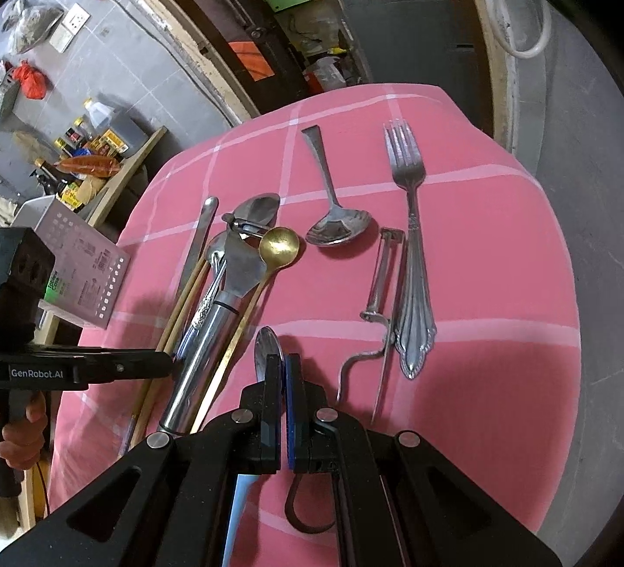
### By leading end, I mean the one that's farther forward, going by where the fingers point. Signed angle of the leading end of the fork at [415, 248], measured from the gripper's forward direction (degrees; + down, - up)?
-51

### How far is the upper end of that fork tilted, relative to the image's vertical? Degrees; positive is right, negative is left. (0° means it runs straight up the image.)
-3

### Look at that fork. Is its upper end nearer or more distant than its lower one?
more distant

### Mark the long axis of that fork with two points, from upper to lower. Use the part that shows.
[398, 119] and [410, 379]

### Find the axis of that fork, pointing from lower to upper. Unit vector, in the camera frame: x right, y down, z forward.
x=0.19, y=-0.87, z=0.46

